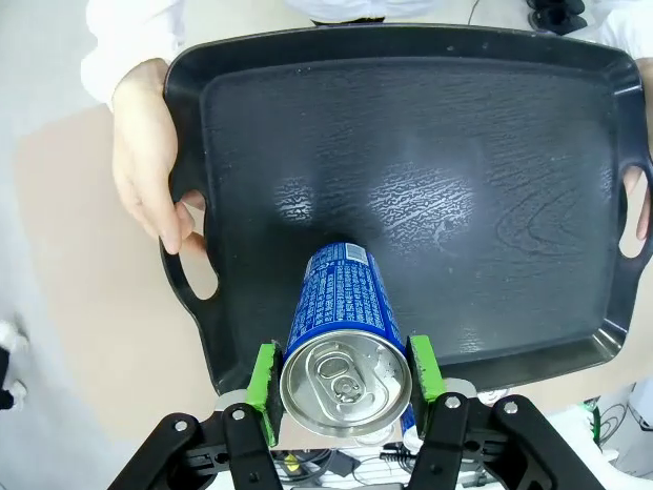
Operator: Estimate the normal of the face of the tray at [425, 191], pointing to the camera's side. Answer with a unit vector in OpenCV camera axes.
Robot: [-0.04, 0.27, -0.96]
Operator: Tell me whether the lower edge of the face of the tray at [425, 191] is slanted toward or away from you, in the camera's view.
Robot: Away
